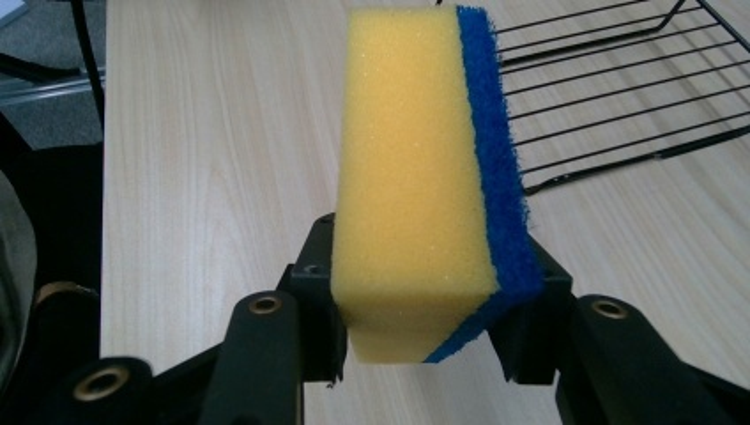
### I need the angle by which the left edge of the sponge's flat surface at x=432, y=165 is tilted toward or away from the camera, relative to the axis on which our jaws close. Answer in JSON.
{"direction": "away", "degrees": 1}

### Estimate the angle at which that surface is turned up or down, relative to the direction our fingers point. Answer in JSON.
{"direction": "up", "degrees": 40}

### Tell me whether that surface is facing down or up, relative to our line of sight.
up

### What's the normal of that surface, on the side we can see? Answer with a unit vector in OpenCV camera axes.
[-0.01, -0.37, -0.93]

